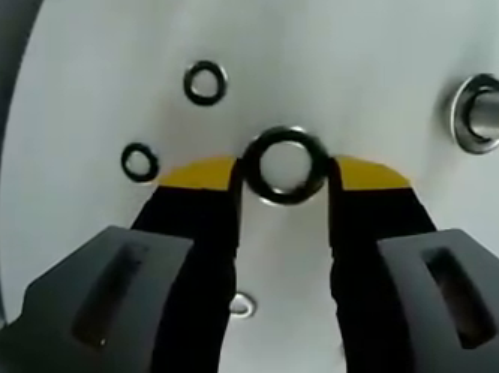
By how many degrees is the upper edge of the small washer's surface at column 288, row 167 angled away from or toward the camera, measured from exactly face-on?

Toward by 14 degrees

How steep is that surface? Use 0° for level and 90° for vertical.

0 degrees

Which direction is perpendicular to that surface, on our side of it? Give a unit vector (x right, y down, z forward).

x=-0.08, y=0.31, z=-0.95

